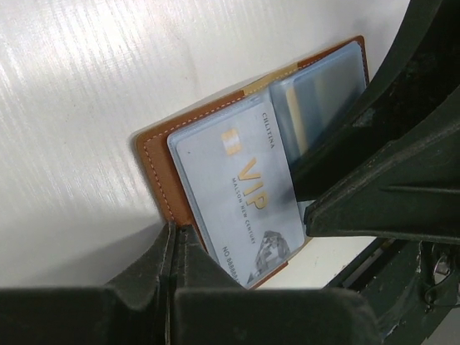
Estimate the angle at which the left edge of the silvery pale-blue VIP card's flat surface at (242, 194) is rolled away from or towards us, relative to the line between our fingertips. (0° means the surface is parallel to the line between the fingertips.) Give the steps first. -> Normal (right, down, forward): x=0.56, y=0.09, z=-0.82
Line between the fingertips: x=0.99, y=0.00, z=0.10
Result: towards by 28°
